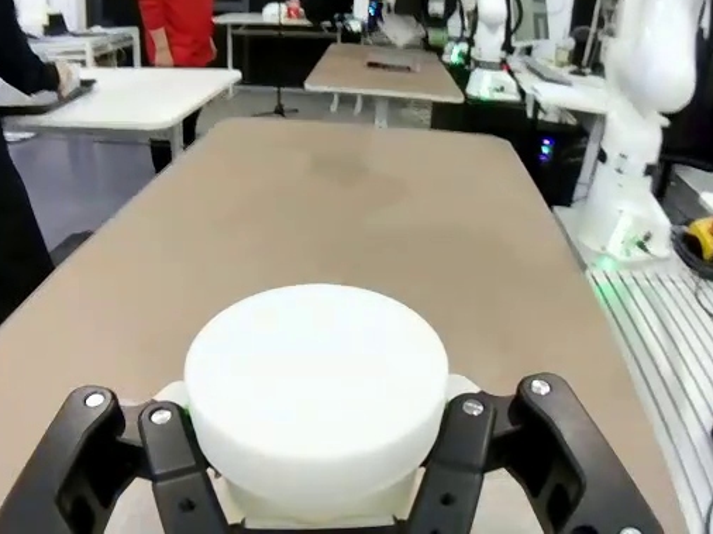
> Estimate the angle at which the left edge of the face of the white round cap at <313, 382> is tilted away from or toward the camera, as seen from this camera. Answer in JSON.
{"direction": "away", "degrees": 4}
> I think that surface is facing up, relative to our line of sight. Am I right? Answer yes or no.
Yes.
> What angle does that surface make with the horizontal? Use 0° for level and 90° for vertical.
5°.
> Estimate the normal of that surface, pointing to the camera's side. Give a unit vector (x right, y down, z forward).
(-0.01, -0.82, -0.58)
